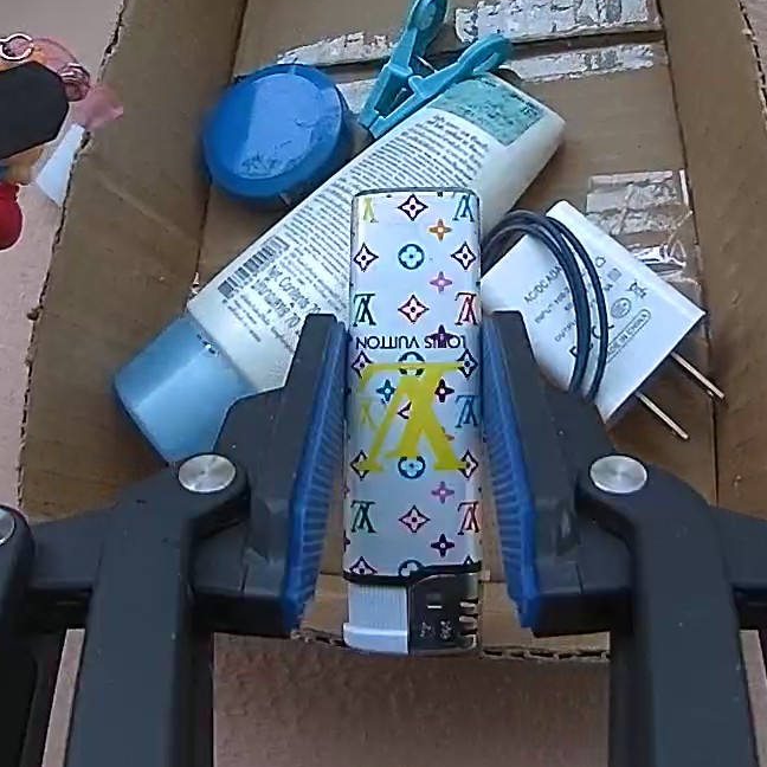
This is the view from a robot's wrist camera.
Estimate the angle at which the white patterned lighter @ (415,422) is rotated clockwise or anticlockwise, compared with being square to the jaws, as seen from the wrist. 1° clockwise
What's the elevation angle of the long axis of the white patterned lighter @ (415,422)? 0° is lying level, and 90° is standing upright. 1°
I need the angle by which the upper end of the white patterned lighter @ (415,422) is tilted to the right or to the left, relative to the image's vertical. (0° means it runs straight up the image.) 0°
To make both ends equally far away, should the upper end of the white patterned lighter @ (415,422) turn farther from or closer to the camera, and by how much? turn it 8° closer to the camera
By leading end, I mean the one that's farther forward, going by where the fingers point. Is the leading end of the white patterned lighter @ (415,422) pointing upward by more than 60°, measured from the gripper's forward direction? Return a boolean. false
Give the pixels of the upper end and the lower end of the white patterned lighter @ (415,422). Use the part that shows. (417,189) and (414,653)
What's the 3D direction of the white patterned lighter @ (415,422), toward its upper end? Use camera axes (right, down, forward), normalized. (0.02, -0.98, 0.18)
